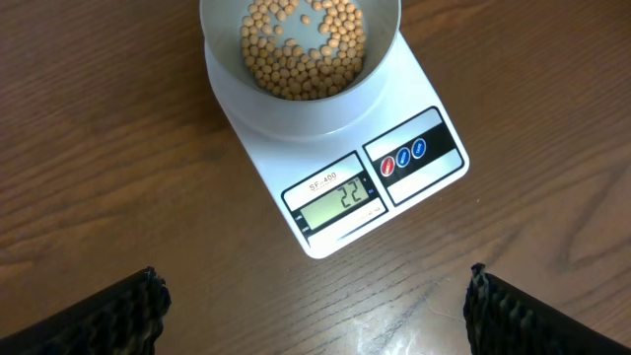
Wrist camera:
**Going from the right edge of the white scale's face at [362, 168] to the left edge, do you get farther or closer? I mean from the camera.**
closer

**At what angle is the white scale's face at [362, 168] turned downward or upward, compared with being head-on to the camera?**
1 degree downward

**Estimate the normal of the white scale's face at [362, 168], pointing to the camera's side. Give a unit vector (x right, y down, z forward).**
[0.08, 0.04, -1.00]

